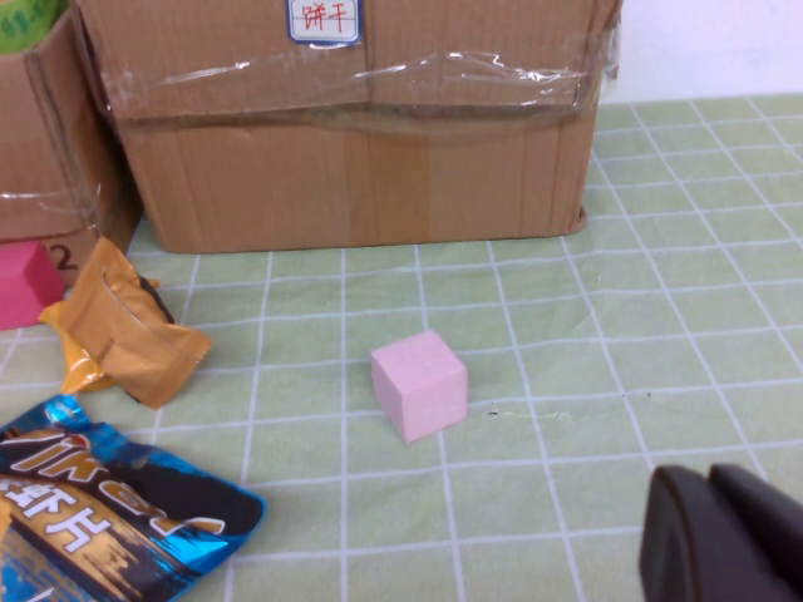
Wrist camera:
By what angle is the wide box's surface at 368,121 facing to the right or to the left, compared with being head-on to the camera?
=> 0°
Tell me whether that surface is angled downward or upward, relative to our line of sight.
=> Down
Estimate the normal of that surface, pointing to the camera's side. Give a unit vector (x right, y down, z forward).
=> (0.04, 0.69, -0.73)
